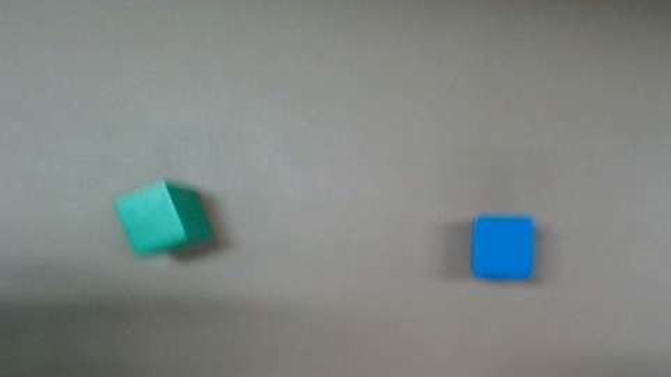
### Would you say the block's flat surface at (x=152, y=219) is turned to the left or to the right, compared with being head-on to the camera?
Left

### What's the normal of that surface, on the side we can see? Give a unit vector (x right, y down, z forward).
[-0.24, -0.10, -0.97]

